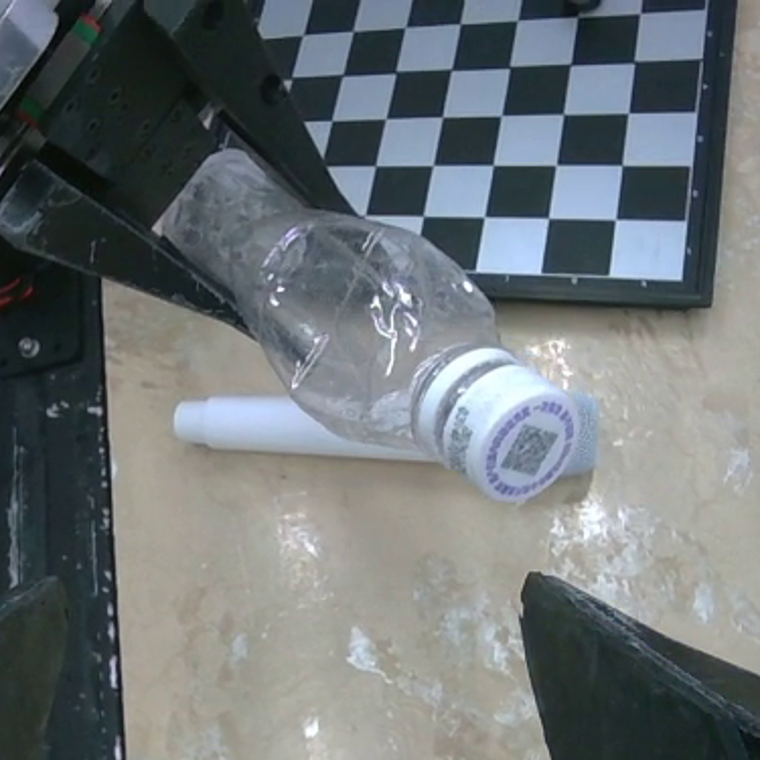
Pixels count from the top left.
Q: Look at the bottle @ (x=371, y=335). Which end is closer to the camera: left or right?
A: right
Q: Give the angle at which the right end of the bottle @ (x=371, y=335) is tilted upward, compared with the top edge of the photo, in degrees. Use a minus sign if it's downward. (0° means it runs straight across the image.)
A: -38
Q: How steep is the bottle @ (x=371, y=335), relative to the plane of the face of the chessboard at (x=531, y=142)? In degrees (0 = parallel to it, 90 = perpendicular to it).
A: 15 degrees
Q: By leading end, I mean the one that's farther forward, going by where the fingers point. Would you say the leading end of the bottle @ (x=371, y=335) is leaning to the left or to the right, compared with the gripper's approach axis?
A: left
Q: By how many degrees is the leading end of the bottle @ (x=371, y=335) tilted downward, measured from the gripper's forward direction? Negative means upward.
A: 7
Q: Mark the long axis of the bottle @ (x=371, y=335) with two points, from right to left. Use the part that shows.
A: (x=554, y=480) and (x=183, y=186)
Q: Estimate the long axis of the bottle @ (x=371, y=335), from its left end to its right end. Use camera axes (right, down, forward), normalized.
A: [0.58, 0.49, -0.65]
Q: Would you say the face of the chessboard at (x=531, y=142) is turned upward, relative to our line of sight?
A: yes
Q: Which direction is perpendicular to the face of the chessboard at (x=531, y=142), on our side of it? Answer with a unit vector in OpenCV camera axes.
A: [-0.18, -0.43, -0.89]
